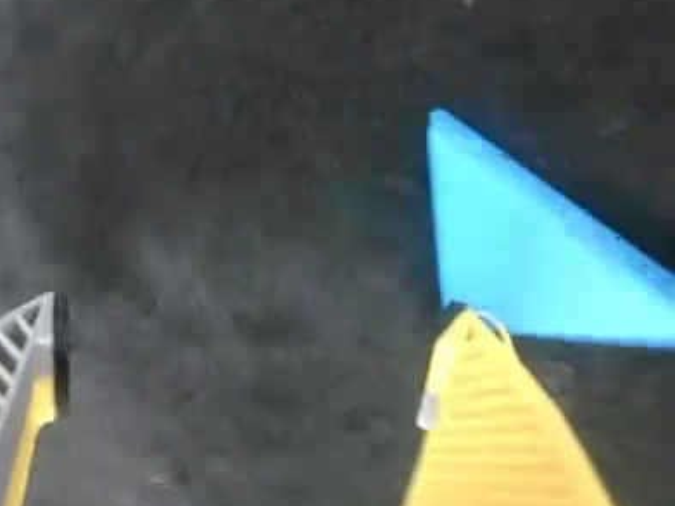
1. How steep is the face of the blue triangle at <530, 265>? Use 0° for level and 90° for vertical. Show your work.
Normal (right, down, forward): (-0.02, 0.44, -0.90)
Up: (0.12, 0.40, -0.91)
Result: 9°.
